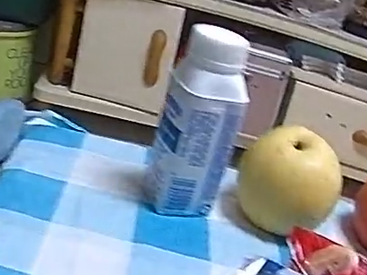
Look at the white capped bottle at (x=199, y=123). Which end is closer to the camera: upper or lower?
the upper end
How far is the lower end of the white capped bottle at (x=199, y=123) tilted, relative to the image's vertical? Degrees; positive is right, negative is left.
-17
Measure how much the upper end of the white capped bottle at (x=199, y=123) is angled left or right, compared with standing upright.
2° right
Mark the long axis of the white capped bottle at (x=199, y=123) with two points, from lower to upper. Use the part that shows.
(x=169, y=217) and (x=226, y=28)
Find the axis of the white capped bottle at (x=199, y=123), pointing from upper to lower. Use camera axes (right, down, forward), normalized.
x=-0.28, y=0.89, z=0.36
